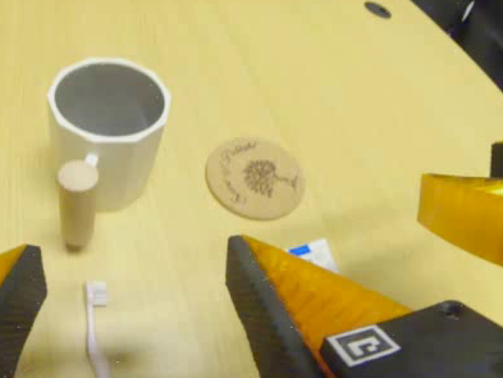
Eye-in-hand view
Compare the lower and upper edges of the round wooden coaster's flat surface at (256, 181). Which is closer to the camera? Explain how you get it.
Normal (right, down, forward): (0.30, -0.51, -0.80)
Result: The lower edge.
